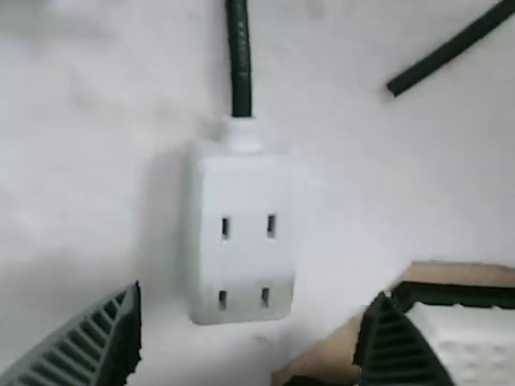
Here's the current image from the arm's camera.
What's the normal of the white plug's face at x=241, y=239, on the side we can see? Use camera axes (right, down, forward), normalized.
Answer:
[0.29, 0.32, -0.90]
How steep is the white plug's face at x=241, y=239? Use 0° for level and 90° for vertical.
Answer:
7°.
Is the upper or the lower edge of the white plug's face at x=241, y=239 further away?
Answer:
The lower edge.
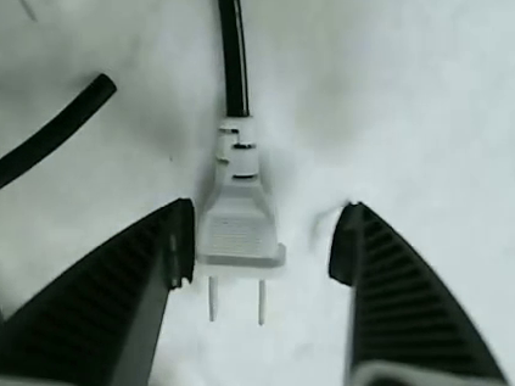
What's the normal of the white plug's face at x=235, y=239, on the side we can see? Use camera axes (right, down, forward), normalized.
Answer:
[0.07, 0.33, -0.94]
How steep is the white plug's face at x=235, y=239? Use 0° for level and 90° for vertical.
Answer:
7°.
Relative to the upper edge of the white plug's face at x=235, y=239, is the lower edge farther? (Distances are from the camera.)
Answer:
Yep.
